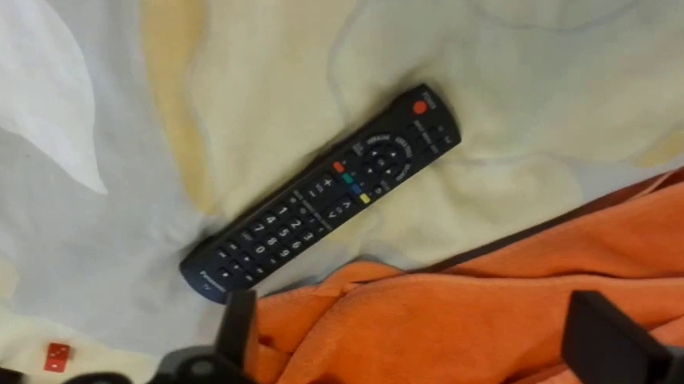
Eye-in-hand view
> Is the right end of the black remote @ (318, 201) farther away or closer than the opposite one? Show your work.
Ends: right (448, 108); left (193, 289)
Axis, left to right (right, down, forward): (0.81, -0.57, -0.14)
Result: Closer.
